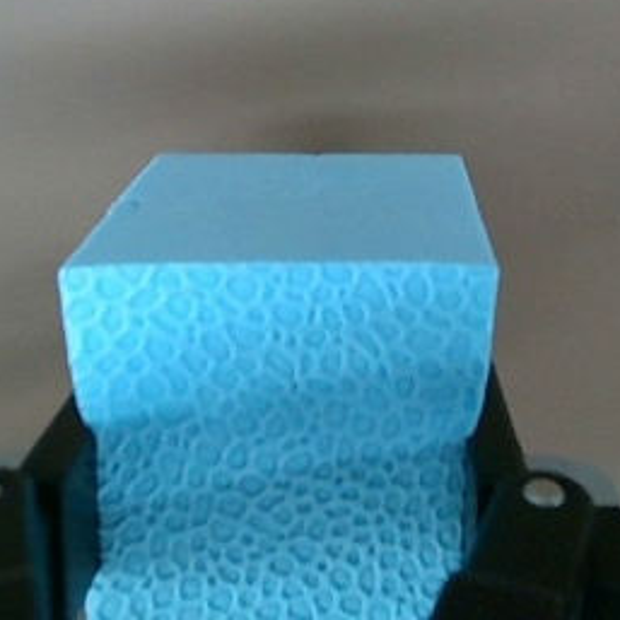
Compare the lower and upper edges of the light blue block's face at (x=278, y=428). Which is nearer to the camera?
upper
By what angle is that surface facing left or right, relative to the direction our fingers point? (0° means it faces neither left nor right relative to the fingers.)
right by 3°
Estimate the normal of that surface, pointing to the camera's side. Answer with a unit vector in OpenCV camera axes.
[0.01, 0.33, -0.94]
